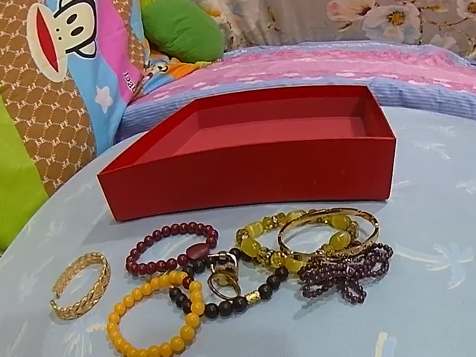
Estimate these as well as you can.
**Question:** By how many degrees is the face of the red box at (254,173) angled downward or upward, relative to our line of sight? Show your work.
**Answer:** Normal (right, down, forward): [-0.22, 0.48, -0.85]
Result: 28° downward.

